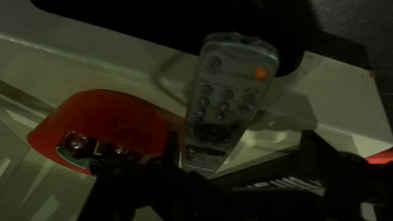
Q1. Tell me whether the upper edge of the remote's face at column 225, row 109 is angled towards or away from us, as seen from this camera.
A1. Towards.

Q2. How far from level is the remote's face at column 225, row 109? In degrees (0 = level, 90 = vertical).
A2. 6 degrees.

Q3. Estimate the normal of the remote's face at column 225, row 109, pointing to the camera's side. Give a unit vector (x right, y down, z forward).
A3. (-0.15, 0.74, -0.66)

